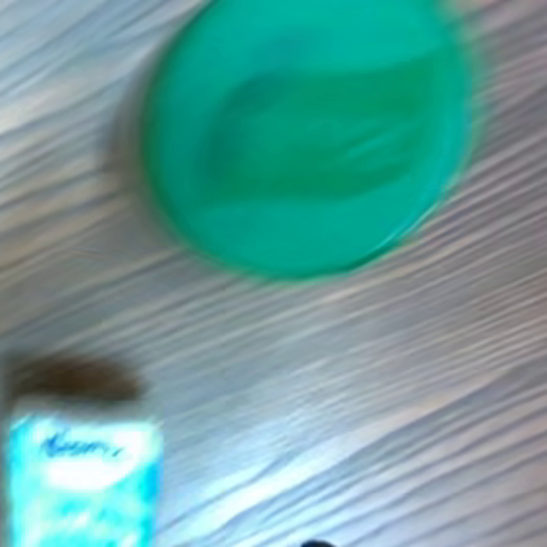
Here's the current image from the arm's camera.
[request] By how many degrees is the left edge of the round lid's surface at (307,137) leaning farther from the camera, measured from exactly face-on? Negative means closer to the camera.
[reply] -20
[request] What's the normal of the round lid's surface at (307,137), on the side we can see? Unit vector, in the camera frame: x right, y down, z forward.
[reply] (0.30, 0.20, -0.93)
